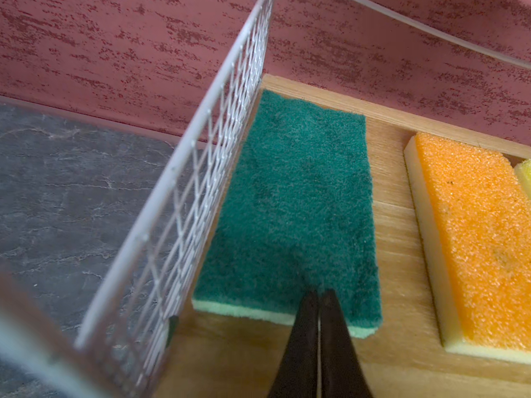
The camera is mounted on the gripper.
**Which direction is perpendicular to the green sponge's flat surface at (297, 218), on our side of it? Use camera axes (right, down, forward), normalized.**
[0.12, -0.56, -0.82]

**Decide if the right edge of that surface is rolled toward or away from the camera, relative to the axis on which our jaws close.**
Away.

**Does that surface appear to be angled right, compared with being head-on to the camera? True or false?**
True.

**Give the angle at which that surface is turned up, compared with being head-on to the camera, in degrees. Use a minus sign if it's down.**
32

